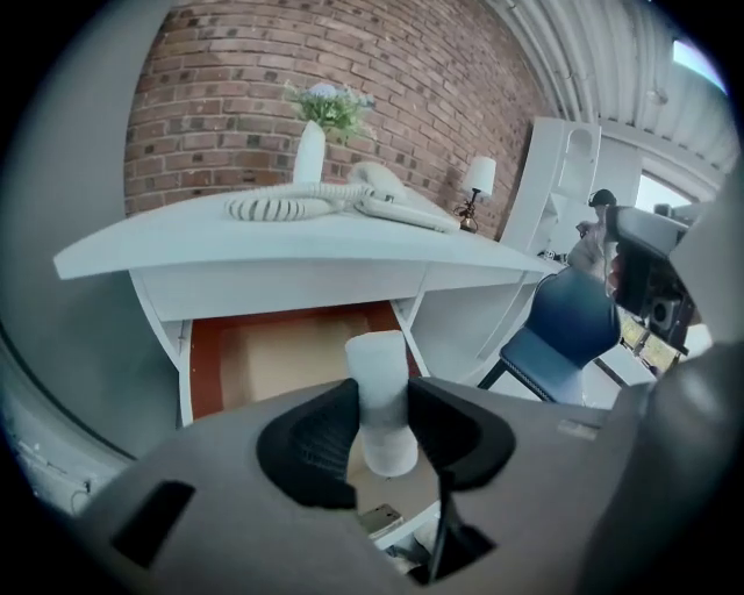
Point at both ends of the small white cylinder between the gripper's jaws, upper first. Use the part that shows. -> (375, 331) and (392, 477)
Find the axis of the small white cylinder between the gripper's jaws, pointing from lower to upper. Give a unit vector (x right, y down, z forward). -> (-0.11, -0.99, -0.04)
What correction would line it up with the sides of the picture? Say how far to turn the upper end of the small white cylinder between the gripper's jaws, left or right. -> Turn it 6 degrees right.
